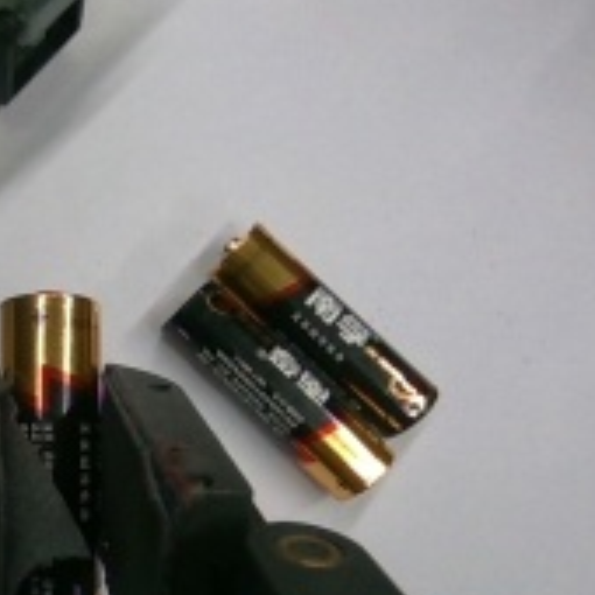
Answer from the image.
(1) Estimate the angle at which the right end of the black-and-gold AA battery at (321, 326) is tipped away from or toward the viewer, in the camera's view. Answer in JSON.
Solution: {"direction": "away", "degrees": 6}
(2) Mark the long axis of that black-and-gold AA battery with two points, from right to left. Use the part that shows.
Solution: (421, 416) and (228, 243)
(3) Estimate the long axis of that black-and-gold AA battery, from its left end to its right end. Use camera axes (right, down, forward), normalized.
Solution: [0.72, 0.69, 0.06]
